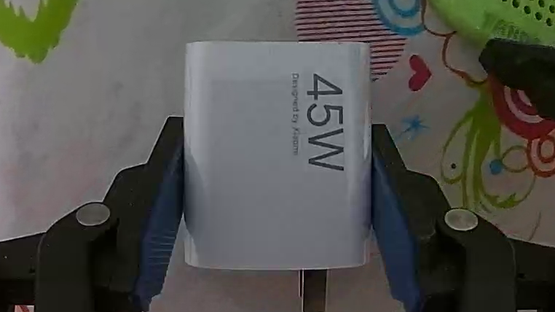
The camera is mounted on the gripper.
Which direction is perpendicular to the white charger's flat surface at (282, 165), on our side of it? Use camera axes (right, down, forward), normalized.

x=0.00, y=0.05, z=-1.00

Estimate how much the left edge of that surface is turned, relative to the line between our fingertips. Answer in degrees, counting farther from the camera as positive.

1

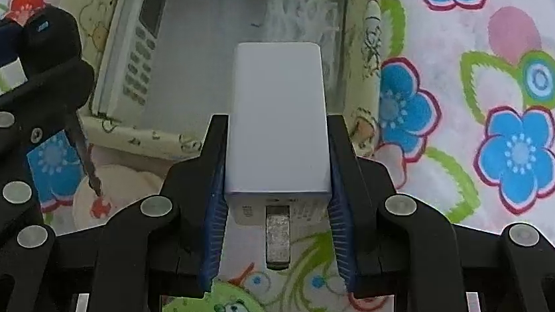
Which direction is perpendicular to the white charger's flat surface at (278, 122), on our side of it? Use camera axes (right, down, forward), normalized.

x=0.02, y=-0.37, z=-0.93

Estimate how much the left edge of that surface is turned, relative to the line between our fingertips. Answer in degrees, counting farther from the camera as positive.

0

